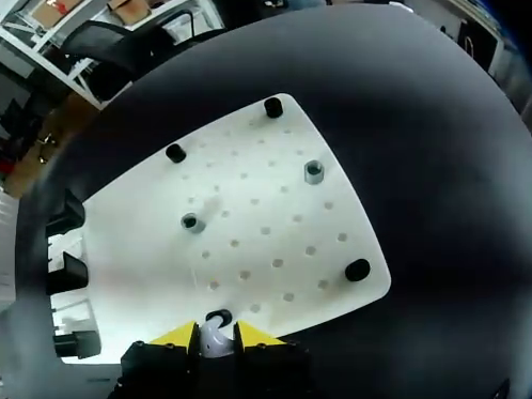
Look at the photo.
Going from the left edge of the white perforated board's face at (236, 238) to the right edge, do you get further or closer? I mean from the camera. closer
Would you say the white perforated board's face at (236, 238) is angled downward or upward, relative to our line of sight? upward
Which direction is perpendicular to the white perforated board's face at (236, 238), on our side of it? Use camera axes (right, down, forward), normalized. (-0.17, -0.37, -0.91)
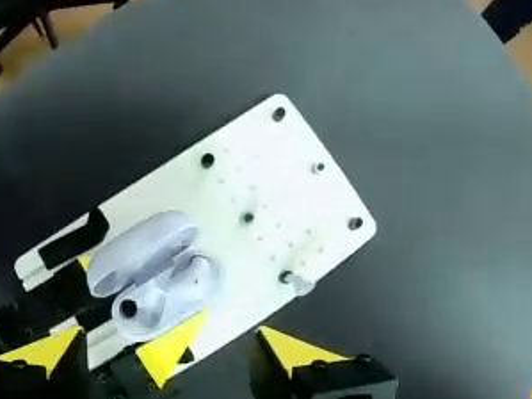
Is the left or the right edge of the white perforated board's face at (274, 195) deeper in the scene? the right edge
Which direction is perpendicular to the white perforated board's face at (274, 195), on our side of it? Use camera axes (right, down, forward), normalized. (0.19, -0.18, -0.97)
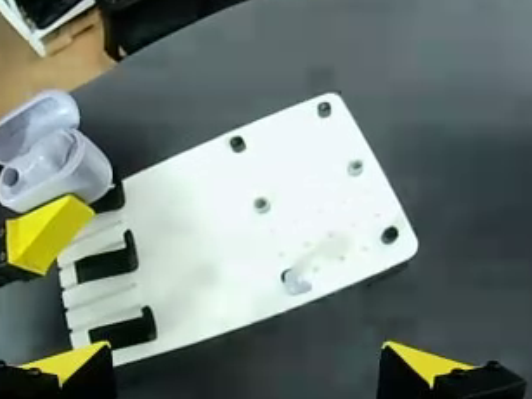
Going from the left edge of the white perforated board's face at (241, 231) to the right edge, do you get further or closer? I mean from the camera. closer
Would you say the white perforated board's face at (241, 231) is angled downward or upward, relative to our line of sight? upward
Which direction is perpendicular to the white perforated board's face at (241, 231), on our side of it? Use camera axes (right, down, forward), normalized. (-0.16, -0.36, -0.92)
